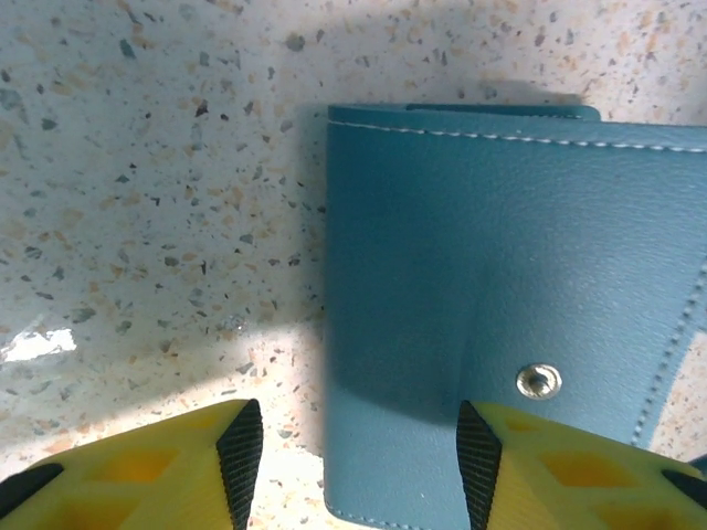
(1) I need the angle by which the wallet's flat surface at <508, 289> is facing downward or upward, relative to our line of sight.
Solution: 24° down
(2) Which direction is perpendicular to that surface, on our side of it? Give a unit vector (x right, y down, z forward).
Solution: [-0.16, 0.35, -0.92]
